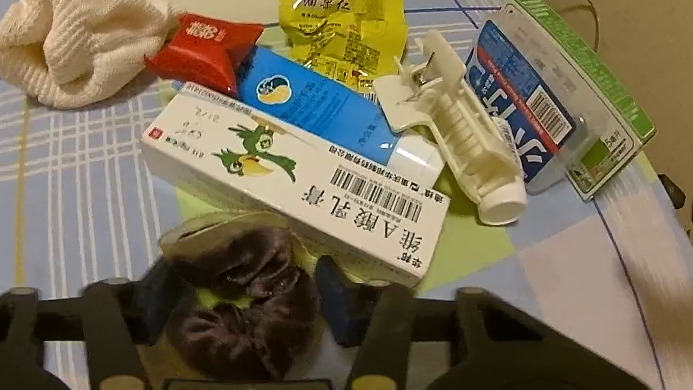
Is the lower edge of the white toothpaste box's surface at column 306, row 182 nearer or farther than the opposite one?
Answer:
Nearer.
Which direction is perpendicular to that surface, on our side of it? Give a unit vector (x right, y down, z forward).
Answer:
(0.21, -0.49, -0.85)
